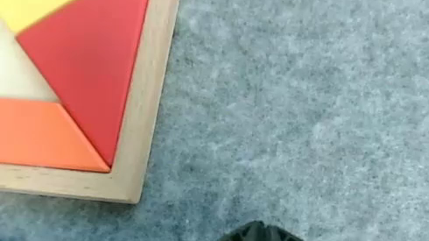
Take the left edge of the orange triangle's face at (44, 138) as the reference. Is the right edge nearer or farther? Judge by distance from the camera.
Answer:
Nearer.
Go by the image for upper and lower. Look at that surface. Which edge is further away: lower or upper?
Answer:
The upper edge.
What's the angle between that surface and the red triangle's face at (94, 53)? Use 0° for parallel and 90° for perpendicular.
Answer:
2 degrees.
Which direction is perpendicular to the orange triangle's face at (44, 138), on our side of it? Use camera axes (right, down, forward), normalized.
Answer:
[-0.15, -0.36, -0.92]
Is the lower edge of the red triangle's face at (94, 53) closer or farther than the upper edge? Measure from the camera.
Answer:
Closer.
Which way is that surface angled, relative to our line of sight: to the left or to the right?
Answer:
To the left.
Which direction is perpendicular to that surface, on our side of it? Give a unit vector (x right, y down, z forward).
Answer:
[-0.11, -0.36, -0.93]
